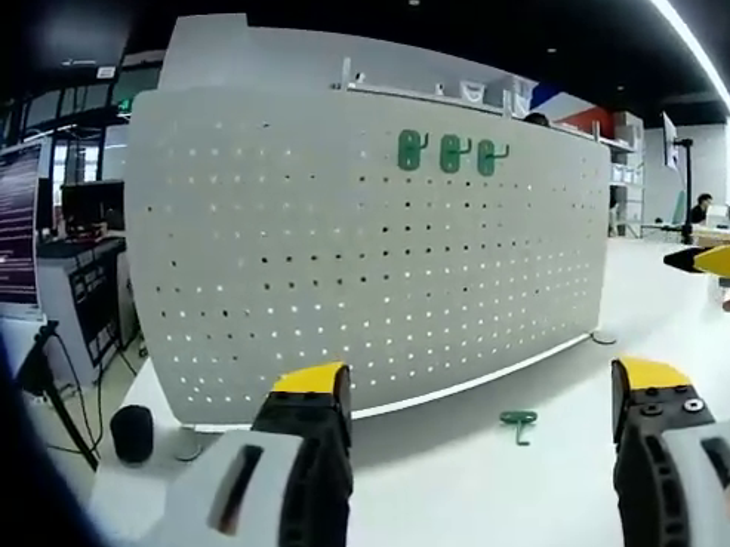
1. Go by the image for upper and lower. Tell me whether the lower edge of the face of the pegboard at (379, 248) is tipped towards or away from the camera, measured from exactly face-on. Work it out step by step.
Normal (right, down, forward): [0.25, 0.24, -0.94]
Result: away
